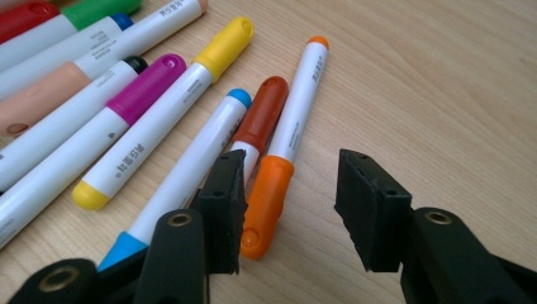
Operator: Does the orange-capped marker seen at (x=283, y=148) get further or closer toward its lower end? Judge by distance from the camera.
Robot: Closer
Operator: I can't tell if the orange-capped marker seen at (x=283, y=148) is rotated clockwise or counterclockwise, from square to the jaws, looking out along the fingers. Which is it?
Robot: Clockwise
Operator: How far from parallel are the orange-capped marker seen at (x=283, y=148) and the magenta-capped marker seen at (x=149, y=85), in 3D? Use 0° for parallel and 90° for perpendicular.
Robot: 13 degrees
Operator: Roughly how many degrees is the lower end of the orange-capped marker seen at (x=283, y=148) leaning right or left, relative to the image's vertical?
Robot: 19 degrees left
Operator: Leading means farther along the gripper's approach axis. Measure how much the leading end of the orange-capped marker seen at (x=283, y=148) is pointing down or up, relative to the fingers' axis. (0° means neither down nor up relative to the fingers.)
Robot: 47 degrees up
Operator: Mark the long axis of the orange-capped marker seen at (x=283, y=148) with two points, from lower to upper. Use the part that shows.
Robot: (x=246, y=256) and (x=322, y=37)
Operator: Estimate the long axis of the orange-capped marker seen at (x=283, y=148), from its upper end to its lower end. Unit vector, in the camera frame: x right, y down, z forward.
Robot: x=-0.32, y=0.86, z=-0.41
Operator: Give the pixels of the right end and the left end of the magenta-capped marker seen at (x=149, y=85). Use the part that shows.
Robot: (x=179, y=56) and (x=118, y=115)
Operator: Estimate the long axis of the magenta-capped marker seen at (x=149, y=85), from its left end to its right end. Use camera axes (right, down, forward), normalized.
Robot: x=0.52, y=-0.76, z=0.39
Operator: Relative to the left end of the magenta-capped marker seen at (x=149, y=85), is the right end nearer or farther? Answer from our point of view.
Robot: Farther
